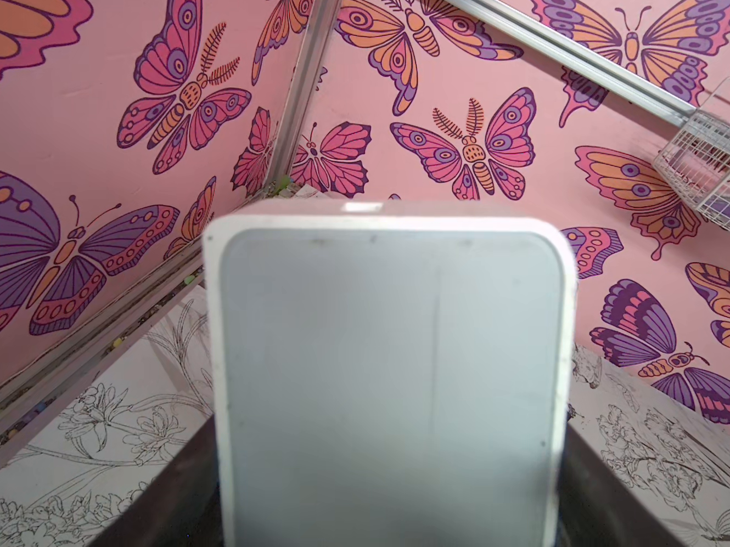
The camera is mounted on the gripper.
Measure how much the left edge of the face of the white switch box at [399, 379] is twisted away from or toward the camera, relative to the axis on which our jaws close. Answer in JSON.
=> {"direction": "none", "degrees": 0}
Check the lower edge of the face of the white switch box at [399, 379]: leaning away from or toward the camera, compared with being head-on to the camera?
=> Away
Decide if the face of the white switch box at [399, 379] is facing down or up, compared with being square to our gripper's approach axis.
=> Up
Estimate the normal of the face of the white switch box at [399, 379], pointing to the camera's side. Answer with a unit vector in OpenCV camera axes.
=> x=-0.03, y=0.34, z=-0.94
